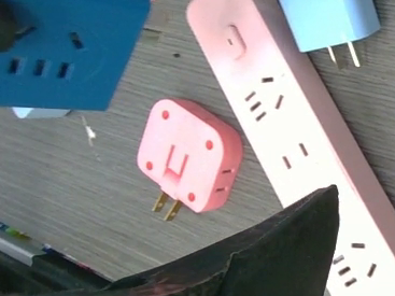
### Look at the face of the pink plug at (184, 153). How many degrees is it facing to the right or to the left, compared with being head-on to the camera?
51° left

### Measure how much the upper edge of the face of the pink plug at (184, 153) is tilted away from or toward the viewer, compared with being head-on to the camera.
6° toward

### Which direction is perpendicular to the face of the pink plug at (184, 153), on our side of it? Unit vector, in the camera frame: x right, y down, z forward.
x=-0.76, y=0.06, z=-0.65

